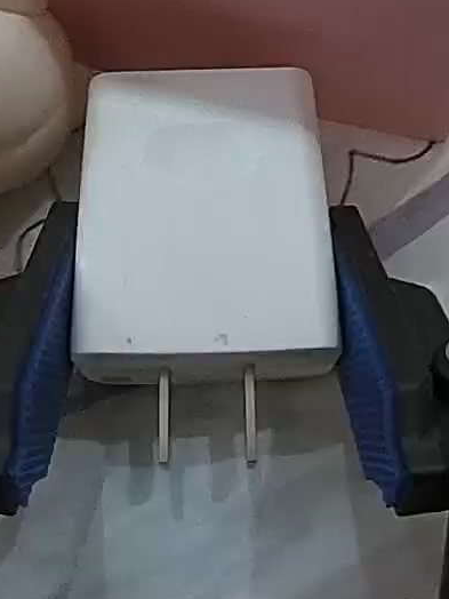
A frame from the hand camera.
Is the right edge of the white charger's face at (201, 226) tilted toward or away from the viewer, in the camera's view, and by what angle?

toward the viewer by 2 degrees

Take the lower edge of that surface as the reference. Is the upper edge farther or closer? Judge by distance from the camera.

farther

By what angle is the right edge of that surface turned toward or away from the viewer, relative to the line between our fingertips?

toward the viewer by 2 degrees

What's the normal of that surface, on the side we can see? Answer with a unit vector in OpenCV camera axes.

[0.00, -0.32, -0.95]

